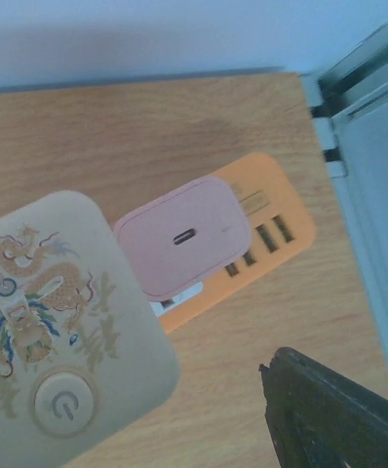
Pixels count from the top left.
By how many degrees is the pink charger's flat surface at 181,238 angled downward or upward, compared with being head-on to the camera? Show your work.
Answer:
Normal (right, down, forward): (0.40, -0.16, -0.90)
Result: up by 9°
